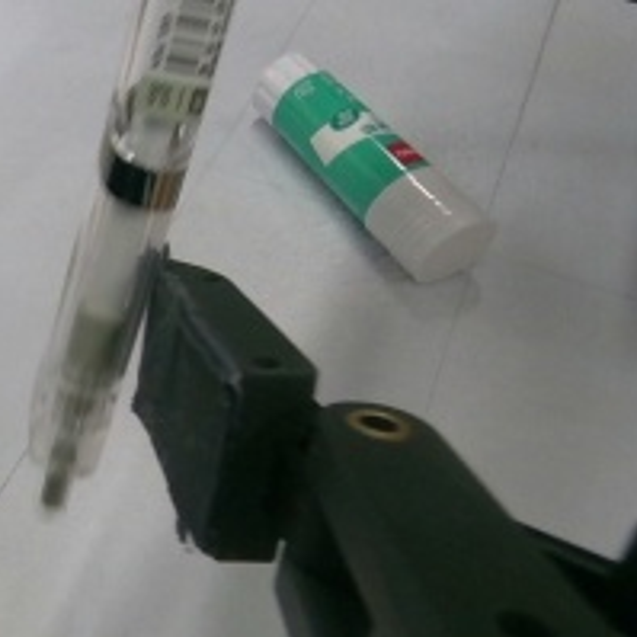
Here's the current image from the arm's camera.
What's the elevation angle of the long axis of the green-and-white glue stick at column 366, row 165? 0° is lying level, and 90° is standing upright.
0 deg
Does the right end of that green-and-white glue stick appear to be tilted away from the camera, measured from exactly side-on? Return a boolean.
False
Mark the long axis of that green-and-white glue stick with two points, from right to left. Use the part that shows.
column 469, row 267 and column 267, row 68
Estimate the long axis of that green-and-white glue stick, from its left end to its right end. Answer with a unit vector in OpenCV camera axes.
[0.54, 0.73, -0.43]
